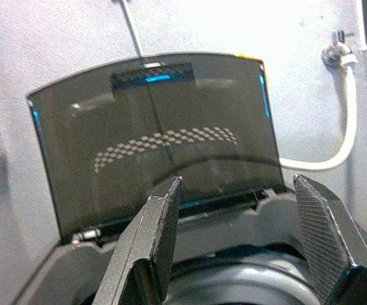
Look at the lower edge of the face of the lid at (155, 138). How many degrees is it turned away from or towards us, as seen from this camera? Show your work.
Normal (right, down, forward): x=0.09, y=0.11, z=-0.99
Result: away from us by 3°
